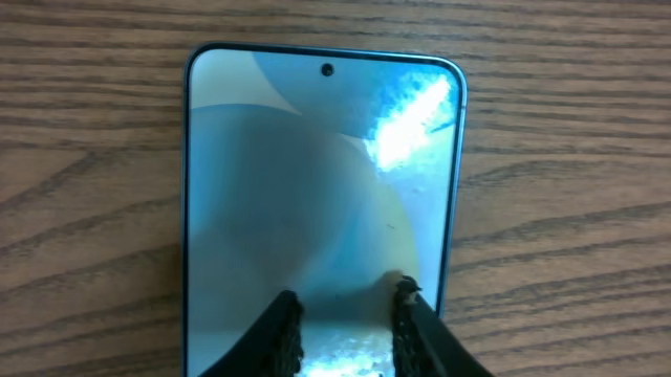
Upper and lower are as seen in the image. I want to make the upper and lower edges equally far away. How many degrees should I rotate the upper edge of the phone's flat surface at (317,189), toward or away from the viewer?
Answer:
Turn it 10° away from the viewer
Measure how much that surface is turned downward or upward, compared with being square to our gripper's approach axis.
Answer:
16° up
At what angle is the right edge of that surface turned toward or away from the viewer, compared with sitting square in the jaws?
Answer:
3° away
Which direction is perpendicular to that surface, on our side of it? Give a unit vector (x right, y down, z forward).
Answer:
[0.04, 0.17, -0.99]
